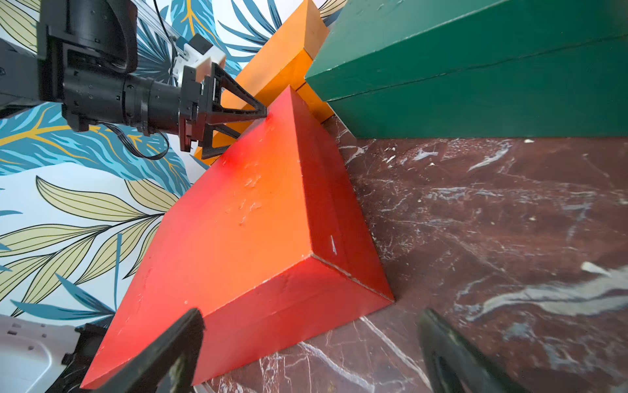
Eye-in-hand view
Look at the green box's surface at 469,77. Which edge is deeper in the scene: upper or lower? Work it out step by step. Normal (right, down, forward): x=-0.43, y=0.89, z=-0.15
Result: Lower
